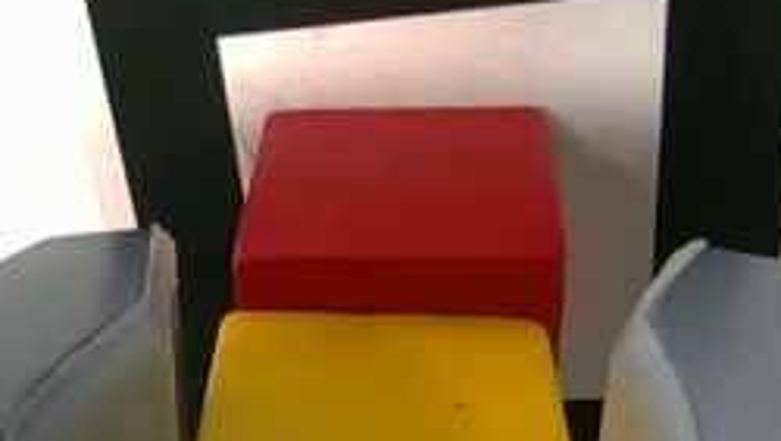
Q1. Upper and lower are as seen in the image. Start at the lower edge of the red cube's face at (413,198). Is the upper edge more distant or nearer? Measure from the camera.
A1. more distant

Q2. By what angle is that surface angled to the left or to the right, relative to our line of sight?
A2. right by 1 degree

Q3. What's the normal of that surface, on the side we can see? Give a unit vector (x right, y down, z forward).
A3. (0.00, -0.85, -0.53)

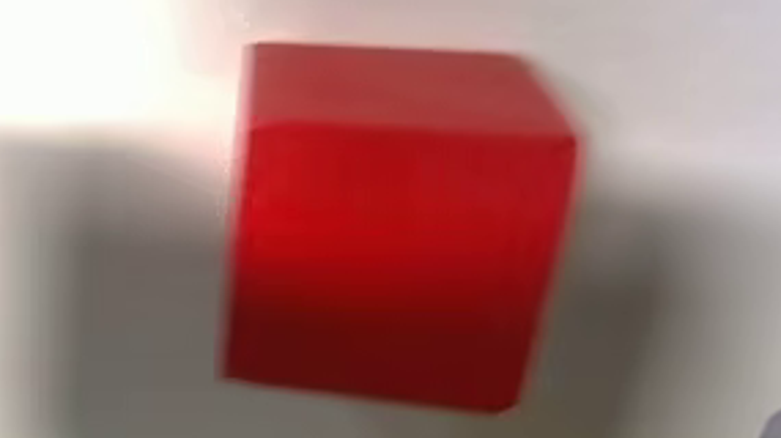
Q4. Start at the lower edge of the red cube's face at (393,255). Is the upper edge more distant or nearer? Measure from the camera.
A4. nearer

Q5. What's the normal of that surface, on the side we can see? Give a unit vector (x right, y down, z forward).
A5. (0.12, 0.38, -0.92)

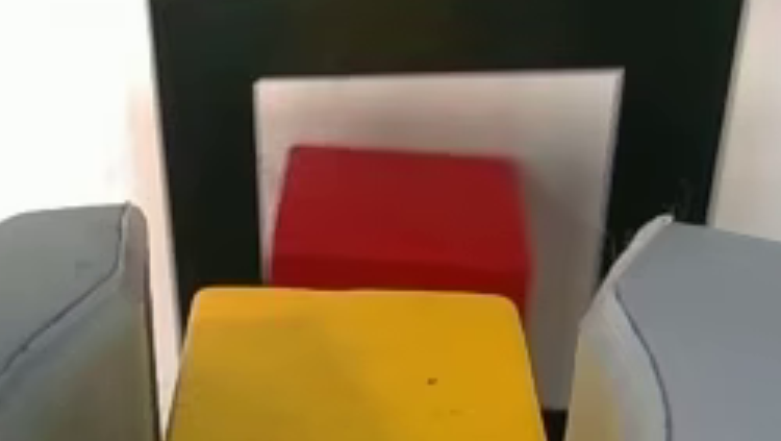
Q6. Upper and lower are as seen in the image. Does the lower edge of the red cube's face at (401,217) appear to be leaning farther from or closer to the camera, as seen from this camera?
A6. closer

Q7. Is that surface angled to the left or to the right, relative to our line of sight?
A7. right

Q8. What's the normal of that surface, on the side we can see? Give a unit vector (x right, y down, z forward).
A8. (0.09, -0.87, -0.49)

